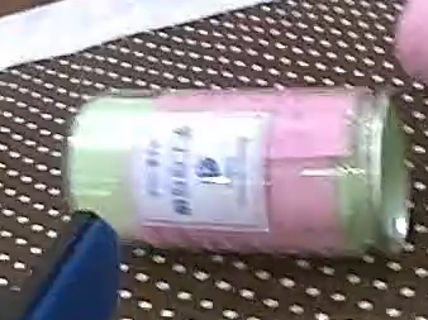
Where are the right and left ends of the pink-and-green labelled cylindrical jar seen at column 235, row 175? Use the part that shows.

column 408, row 180 and column 63, row 164

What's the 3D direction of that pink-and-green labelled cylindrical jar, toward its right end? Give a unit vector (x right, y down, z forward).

[0.93, 0.03, -0.36]

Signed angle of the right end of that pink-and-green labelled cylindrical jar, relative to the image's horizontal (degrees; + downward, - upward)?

3

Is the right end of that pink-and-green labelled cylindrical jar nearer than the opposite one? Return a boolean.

True

